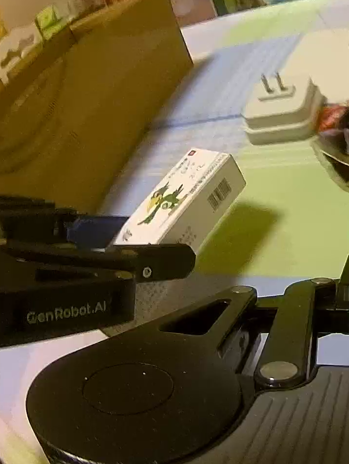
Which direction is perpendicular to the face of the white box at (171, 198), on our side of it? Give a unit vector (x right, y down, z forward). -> x=-0.51, y=-0.61, z=-0.60
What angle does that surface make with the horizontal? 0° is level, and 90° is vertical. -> 3 deg
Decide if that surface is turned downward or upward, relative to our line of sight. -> Up
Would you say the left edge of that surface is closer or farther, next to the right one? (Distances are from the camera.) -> Farther
